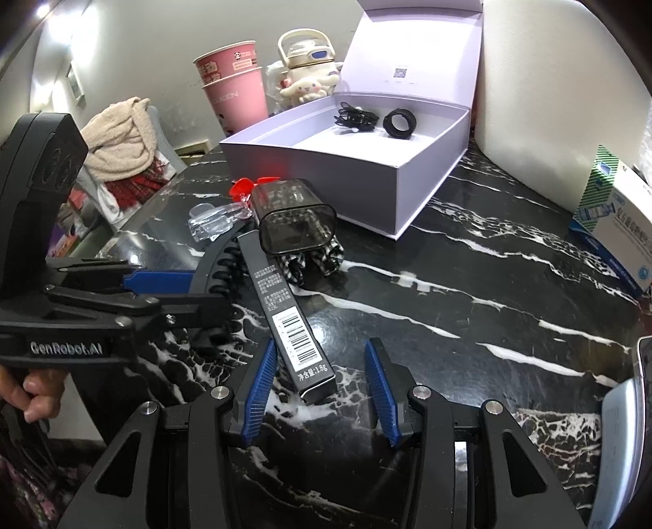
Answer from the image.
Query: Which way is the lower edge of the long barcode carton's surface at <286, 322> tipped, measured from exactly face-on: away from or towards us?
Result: towards us
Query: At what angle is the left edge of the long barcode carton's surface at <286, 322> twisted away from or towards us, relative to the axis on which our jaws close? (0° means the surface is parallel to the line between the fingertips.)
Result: 9 degrees away from us
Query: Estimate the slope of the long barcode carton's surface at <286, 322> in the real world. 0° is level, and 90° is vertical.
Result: 1 degree
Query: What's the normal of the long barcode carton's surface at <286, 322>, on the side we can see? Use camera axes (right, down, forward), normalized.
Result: (-0.14, -0.66, -0.74)
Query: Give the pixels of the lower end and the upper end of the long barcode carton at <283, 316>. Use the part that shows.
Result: <325, 397> and <246, 233>
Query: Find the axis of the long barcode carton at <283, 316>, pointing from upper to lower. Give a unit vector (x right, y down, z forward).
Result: (0.45, 0.62, -0.64)
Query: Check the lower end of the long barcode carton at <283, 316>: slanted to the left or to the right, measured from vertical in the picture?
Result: to the right
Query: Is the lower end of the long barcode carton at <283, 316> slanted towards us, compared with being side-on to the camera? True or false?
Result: true
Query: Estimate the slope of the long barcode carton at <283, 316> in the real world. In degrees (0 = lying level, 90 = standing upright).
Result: 0 degrees
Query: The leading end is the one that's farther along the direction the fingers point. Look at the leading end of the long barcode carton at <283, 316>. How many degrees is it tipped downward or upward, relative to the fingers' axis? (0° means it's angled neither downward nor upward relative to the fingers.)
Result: 32 degrees upward
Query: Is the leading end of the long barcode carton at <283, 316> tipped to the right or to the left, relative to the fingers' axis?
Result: to the left
